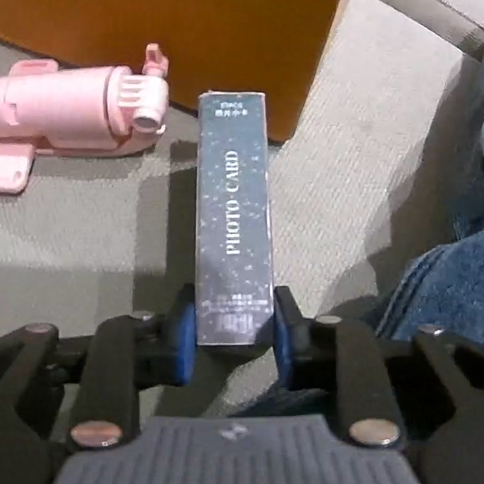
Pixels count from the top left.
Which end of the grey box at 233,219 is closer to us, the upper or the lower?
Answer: Lower
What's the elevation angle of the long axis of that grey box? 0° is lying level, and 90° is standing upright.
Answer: 4°
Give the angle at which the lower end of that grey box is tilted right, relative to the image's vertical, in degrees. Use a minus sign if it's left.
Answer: 2
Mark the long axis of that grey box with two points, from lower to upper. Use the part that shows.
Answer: 237,345 and 229,92
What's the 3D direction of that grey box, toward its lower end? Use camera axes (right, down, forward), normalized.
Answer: [0.03, 0.95, -0.30]
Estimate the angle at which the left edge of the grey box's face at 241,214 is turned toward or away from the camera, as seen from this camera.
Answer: 0°
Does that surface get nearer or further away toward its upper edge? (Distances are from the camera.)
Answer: Further away
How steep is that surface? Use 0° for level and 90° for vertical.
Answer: 7°
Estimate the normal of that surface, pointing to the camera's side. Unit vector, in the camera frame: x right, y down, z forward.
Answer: [-0.01, -0.30, -0.95]
